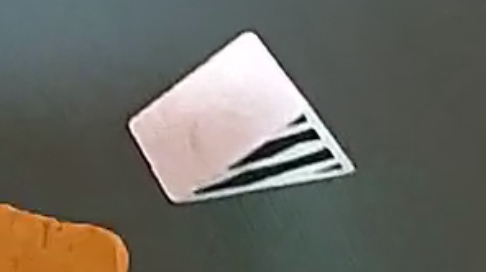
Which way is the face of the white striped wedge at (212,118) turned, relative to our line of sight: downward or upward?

Up.

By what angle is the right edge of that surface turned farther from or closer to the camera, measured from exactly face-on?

24 degrees closer.

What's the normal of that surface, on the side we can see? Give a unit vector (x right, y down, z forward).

x=-0.35, y=-0.38, z=-0.85

